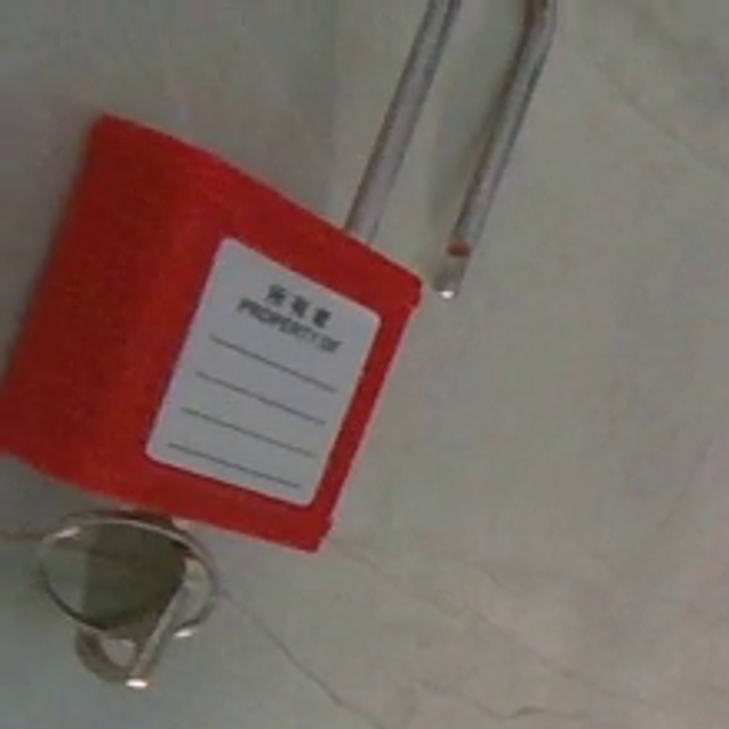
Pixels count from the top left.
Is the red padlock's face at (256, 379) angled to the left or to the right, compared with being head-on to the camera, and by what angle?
39 deg to the right.
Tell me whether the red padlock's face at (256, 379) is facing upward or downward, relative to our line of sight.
Downward.
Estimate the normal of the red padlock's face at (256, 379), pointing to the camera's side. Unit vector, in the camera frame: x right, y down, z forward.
[0.65, 0.26, -0.72]
